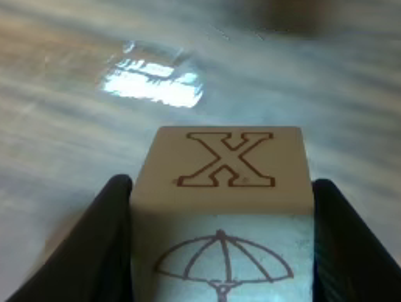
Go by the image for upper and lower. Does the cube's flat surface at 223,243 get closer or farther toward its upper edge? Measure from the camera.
Closer
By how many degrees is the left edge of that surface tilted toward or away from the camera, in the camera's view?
0 deg
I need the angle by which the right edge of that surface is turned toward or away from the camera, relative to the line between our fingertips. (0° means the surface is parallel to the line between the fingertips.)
2 deg away
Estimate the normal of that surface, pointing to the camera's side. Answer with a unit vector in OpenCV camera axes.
(-0.04, 0.34, -0.94)
